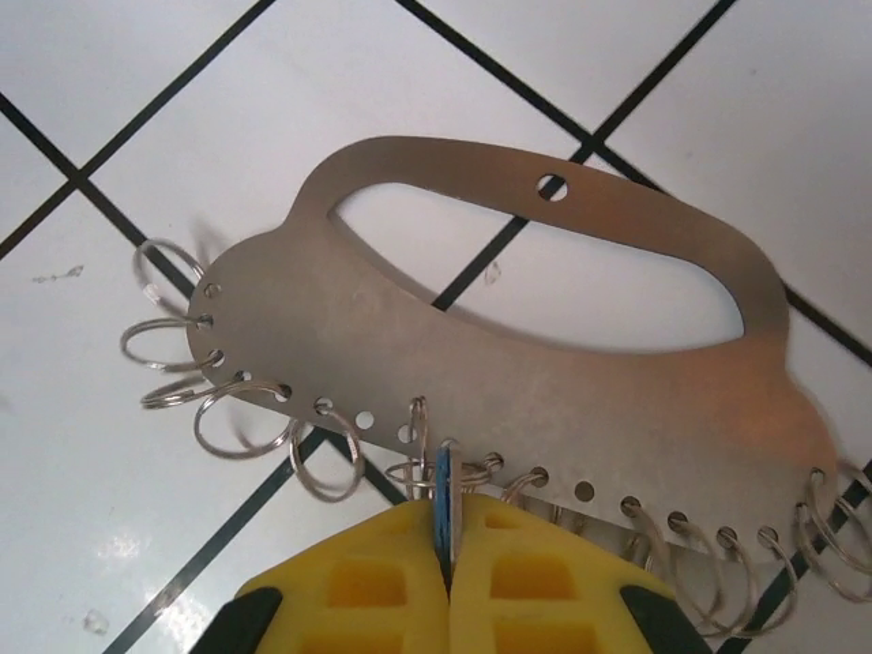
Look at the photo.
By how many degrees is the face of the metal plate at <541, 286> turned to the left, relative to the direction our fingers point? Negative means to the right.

4

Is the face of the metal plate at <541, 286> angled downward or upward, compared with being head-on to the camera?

up

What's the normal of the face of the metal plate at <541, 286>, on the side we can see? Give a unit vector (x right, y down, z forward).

x=-0.07, y=-0.21, z=-0.98

